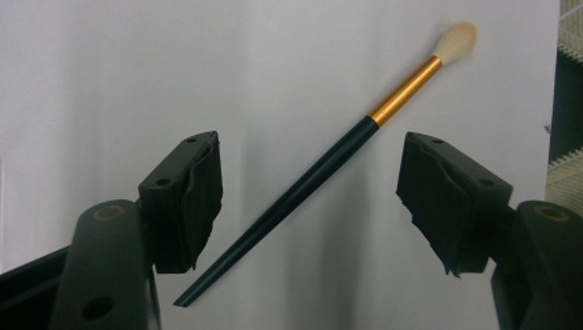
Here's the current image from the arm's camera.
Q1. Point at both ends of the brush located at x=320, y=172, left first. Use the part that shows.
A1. x=178, y=307 and x=473, y=26

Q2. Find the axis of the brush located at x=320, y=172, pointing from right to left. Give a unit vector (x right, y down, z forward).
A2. x=-0.72, y=0.69, z=0.03

